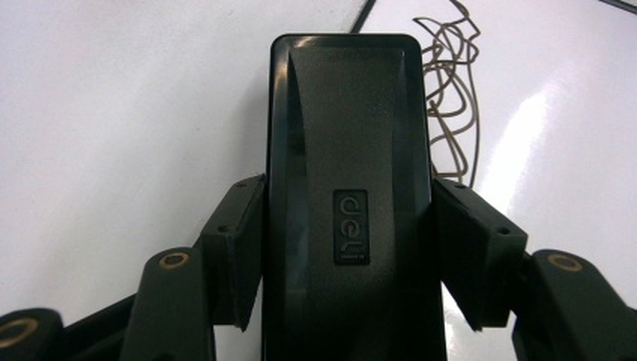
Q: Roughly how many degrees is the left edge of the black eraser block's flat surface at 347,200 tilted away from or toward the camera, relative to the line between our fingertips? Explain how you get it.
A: Normal (right, down, forward): x=0.01, y=-0.19, z=-0.98
Line between the fingertips: x=1.00, y=0.01, z=0.00
Result: 0 degrees
